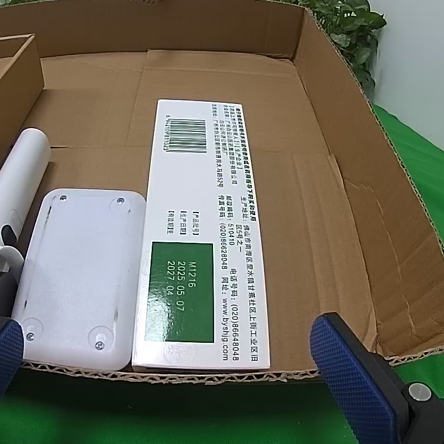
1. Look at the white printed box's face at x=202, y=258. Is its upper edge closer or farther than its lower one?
farther
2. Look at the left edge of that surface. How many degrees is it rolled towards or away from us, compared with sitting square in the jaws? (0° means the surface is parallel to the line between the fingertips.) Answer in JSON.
{"direction": "away", "degrees": 2}
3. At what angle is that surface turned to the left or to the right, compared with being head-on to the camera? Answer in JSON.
{"direction": "right", "degrees": 5}
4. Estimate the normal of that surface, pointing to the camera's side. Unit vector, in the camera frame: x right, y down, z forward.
(0.12, -0.54, -0.83)
